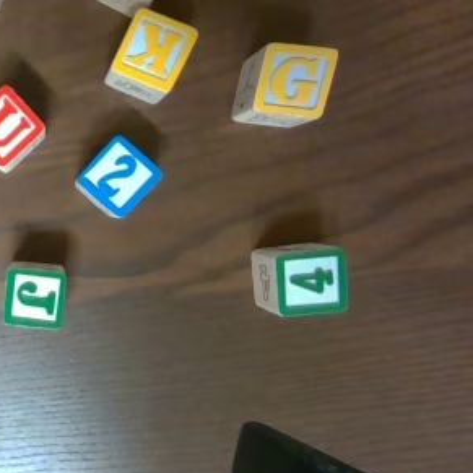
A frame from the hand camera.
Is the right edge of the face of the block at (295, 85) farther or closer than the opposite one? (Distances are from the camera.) Farther.
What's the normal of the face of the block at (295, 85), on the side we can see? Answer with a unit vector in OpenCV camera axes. (0.32, 0.08, -0.94)
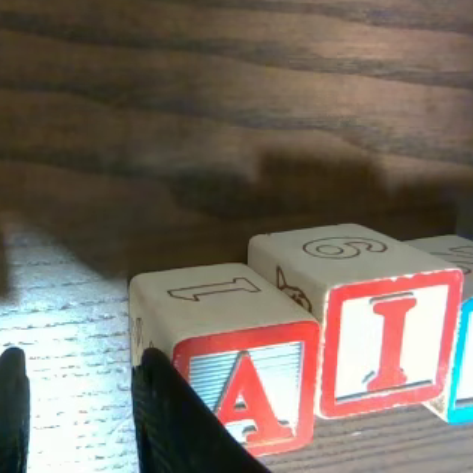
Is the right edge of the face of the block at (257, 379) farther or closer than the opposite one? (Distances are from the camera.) Farther.
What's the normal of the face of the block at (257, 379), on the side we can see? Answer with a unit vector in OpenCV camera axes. (0.45, 0.22, -0.86)
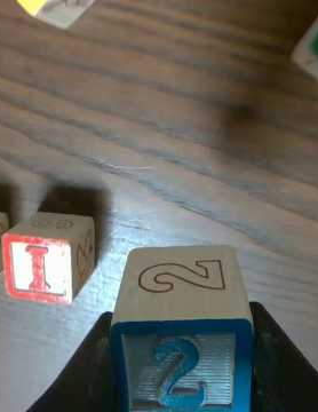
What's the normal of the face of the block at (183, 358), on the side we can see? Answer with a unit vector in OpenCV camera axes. (-0.03, 0.32, -0.95)
